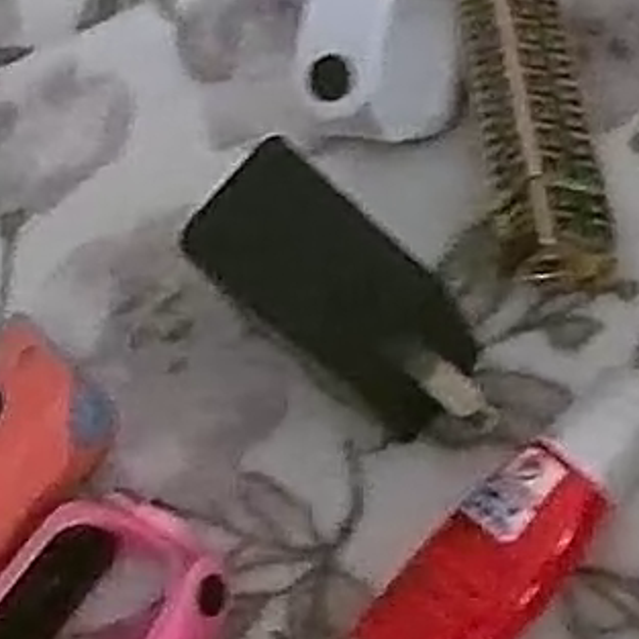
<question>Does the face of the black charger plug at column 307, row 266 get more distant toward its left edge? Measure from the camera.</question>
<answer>yes</answer>
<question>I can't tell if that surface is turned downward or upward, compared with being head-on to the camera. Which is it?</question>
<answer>upward</answer>
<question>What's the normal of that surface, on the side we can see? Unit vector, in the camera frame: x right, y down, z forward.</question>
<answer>(-0.29, -0.35, -0.89)</answer>
